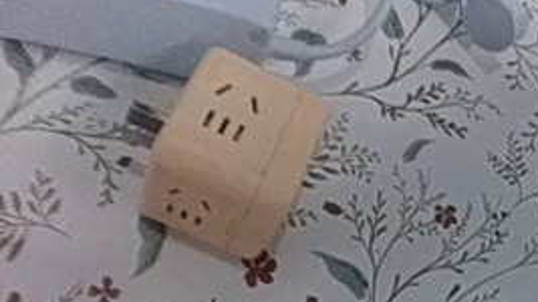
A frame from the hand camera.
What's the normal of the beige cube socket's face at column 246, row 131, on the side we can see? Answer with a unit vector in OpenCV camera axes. x=0.27, y=-0.47, z=-0.84
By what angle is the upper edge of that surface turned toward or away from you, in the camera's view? away by 30 deg
